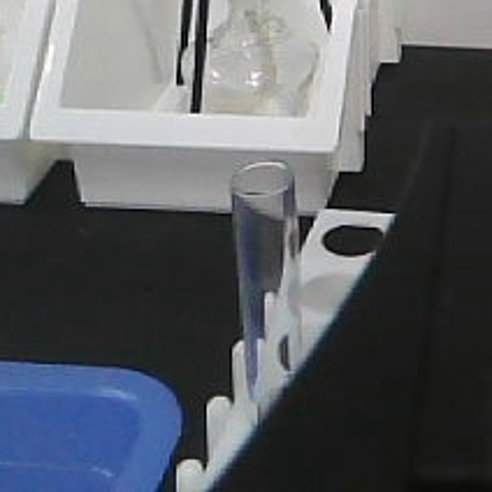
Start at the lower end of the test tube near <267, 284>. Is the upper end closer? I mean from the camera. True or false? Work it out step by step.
Ends: upper <263, 162>; lower <272, 414>
Axis, lower to upper (right, down, forward): [-0.06, -0.68, -0.73]
Result: true

